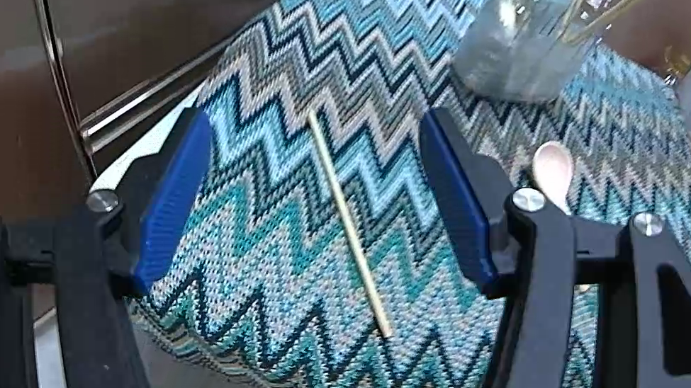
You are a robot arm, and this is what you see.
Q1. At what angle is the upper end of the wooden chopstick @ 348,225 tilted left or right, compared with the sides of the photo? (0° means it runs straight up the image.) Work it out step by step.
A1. Ends: upper 309,110; lower 389,338
Result: 19° left

